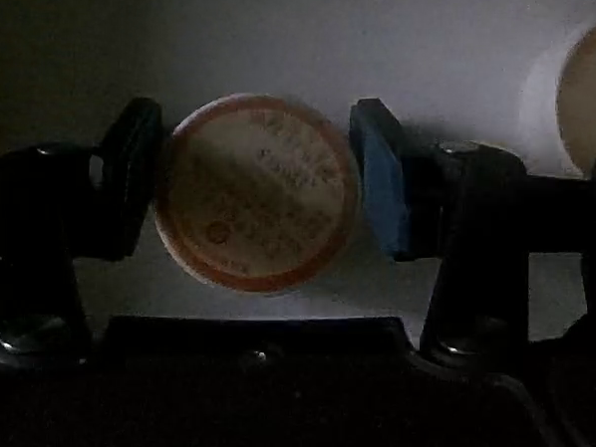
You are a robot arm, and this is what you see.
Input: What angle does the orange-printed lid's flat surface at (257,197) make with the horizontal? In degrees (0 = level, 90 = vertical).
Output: 3°
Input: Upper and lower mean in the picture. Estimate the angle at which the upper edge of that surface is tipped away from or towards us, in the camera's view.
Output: 3° towards us
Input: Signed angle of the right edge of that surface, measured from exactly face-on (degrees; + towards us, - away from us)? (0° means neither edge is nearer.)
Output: 4
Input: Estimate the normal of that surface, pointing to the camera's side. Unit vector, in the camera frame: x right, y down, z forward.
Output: (-0.01, 0.10, -1.00)
